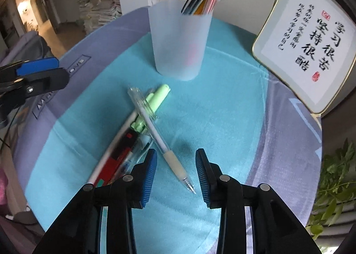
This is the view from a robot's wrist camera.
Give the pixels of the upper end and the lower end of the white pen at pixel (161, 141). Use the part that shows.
(131, 87) and (194, 194)
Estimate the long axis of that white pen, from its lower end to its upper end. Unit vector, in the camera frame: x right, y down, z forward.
x=-0.53, y=-0.82, z=0.22
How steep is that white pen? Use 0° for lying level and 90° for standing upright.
6 degrees
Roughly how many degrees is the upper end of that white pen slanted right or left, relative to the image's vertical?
31 degrees left
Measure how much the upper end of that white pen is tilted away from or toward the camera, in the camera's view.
13 degrees away
